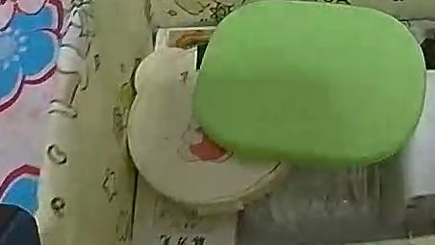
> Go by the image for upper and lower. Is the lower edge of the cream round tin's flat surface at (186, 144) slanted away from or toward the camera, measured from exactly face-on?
toward the camera
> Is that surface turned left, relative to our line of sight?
yes
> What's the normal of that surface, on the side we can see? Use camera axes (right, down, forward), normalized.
(-0.19, -0.44, -0.88)
